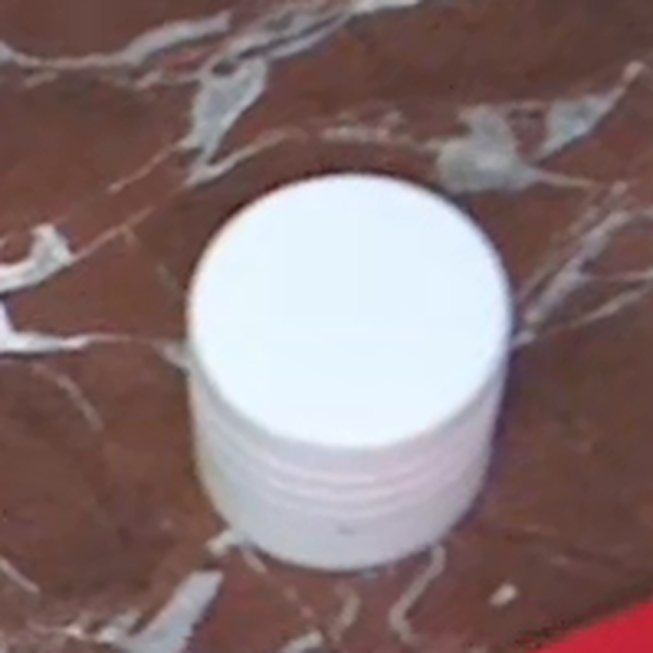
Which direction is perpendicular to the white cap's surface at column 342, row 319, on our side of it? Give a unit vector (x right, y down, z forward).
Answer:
(0.00, -0.46, -0.89)
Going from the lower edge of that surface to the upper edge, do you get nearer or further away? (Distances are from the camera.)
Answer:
further away
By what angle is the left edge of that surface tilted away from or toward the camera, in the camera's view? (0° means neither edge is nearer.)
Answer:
0°
